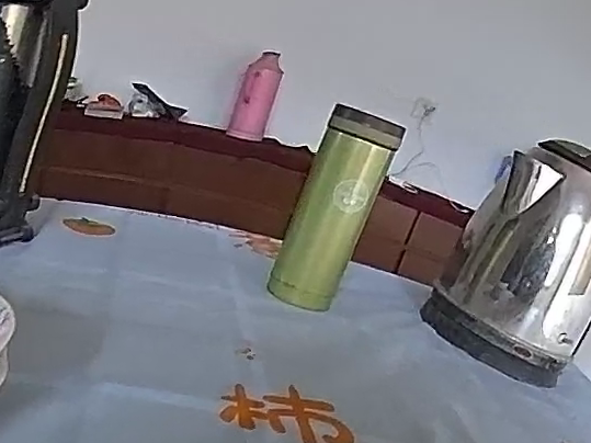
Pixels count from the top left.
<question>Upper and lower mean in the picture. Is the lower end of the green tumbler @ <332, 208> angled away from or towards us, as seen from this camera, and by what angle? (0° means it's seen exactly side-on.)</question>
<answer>6 degrees away.</answer>
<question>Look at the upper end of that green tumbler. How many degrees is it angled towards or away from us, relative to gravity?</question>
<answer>3 degrees away.</answer>
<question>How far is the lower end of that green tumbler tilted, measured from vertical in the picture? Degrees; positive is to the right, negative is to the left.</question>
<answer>-22</answer>
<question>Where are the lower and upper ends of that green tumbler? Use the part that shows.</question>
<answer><295, 305> and <370, 114></answer>
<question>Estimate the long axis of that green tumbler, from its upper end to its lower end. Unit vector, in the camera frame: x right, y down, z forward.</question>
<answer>[-0.33, 0.94, 0.13]</answer>
